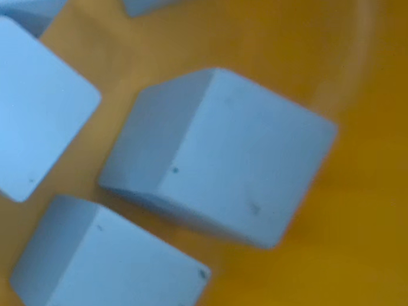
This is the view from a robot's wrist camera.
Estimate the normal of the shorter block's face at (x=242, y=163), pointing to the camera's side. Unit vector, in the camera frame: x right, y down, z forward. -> x=0.57, y=0.01, z=-0.82
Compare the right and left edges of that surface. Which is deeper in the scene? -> right
